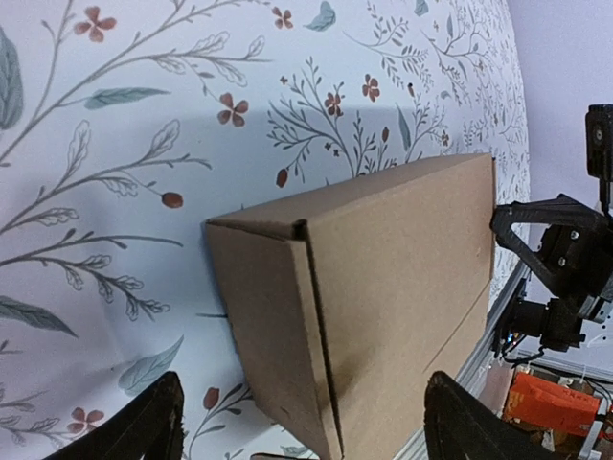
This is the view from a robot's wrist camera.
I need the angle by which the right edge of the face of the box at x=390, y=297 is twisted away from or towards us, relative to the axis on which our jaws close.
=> away from us by 43°
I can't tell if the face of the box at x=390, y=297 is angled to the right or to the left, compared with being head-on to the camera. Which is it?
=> to the right
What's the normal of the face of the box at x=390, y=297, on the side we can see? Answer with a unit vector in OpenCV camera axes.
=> x=0.68, y=0.07, z=-0.73
